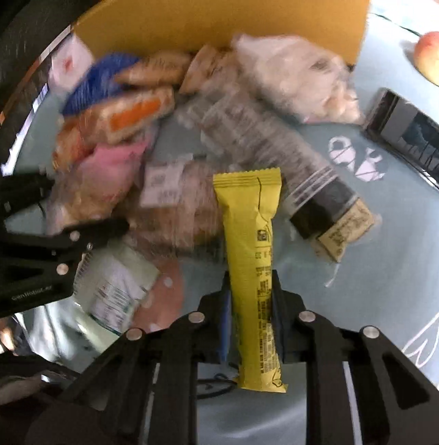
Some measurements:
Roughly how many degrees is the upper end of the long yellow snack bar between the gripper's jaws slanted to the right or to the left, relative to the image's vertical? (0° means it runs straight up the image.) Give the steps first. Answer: Ends: upper (243, 169); lower (261, 394)
Result: Left by 5°
